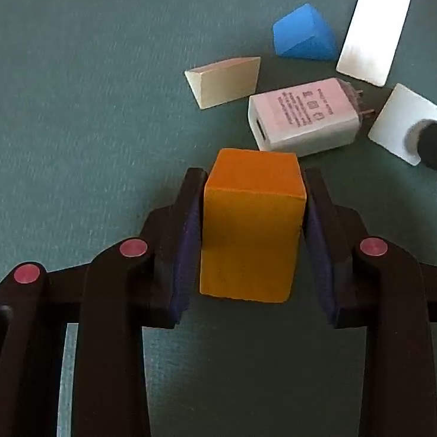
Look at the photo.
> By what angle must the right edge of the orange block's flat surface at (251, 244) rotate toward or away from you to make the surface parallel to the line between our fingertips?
Turn it away from me by 4°.
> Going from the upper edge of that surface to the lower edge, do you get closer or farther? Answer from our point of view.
Farther.
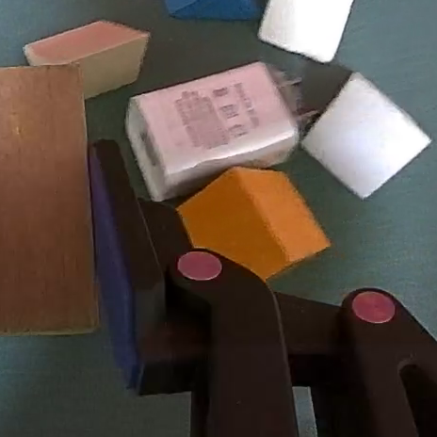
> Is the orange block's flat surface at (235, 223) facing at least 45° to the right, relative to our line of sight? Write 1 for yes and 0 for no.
0
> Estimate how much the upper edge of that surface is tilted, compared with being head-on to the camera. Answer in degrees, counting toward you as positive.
2
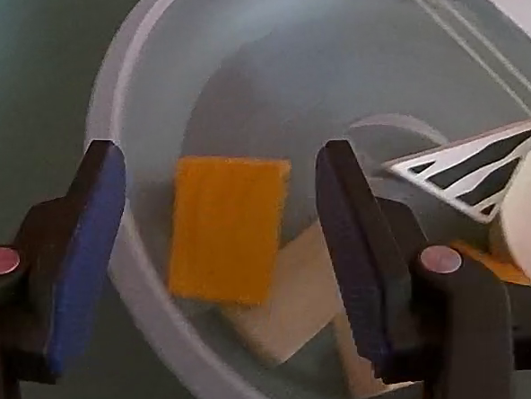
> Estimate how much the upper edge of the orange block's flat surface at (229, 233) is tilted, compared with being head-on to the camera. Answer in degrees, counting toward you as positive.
5
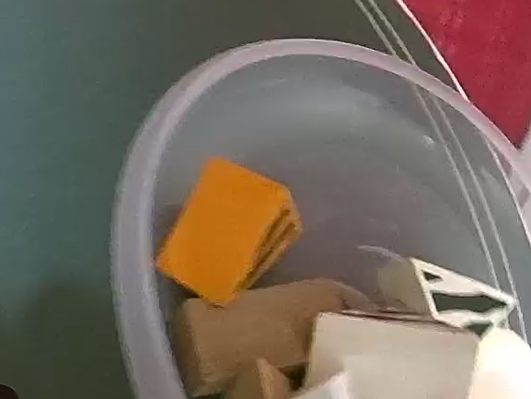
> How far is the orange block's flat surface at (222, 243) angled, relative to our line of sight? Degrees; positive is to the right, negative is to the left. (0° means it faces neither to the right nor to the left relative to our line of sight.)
-6
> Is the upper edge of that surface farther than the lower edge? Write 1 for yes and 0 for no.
1
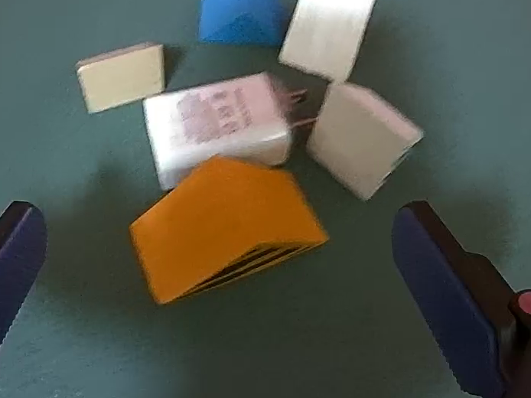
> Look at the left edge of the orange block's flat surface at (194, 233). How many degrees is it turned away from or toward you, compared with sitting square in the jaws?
Away by 26°.
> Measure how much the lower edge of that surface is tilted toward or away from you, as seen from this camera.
0°.
